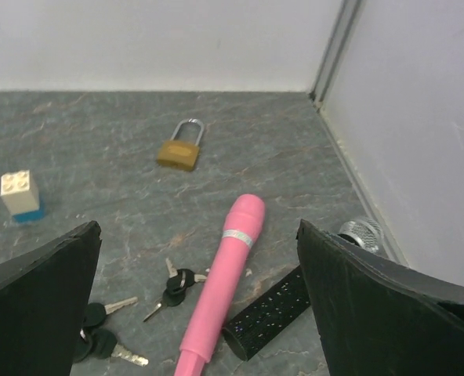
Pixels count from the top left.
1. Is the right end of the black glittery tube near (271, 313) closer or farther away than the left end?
Farther away.
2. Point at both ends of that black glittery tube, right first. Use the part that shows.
(310, 279) and (230, 348)
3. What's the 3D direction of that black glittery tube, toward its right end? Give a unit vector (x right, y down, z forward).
x=0.74, y=-0.44, z=0.51
